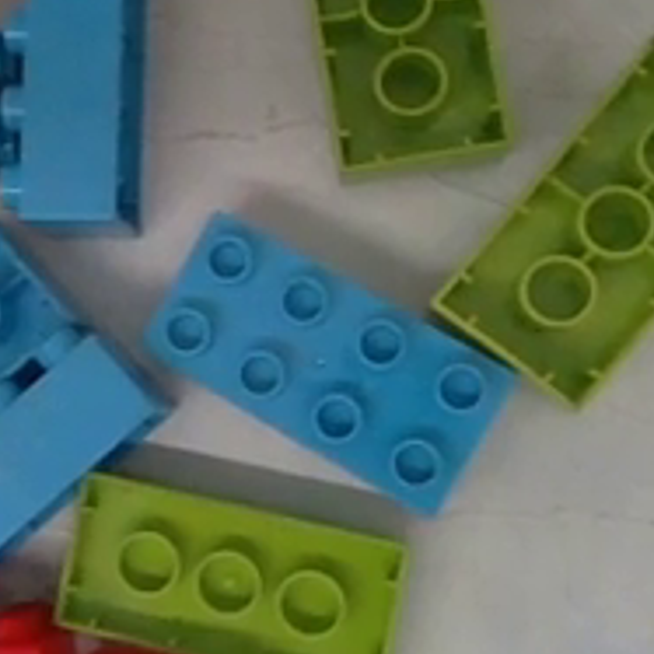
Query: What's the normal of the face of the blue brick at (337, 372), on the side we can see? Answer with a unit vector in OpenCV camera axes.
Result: [0.00, -0.07, -1.00]
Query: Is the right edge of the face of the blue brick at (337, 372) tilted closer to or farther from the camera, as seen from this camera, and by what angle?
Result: 0 degrees
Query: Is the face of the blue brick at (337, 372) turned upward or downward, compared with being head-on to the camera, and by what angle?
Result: up by 2 degrees
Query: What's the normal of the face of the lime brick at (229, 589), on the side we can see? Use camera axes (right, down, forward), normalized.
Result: [0.00, -0.06, -1.00]
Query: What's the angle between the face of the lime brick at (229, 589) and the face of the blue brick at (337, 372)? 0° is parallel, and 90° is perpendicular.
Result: 1 degree
